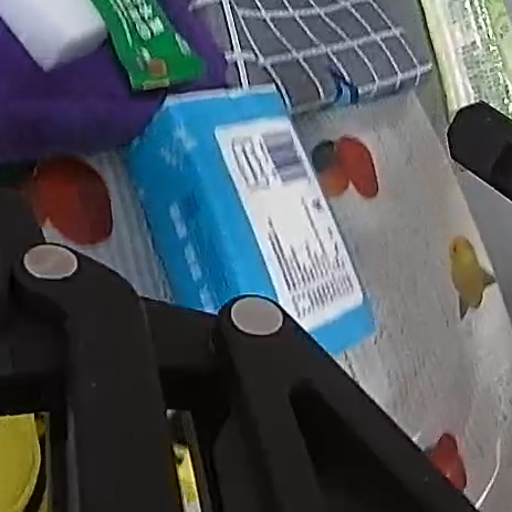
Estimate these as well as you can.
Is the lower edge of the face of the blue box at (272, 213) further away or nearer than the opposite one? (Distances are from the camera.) Nearer.
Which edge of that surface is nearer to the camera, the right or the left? Left.
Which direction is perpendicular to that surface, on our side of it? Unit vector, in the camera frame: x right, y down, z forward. x=0.62, y=-0.35, z=-0.70
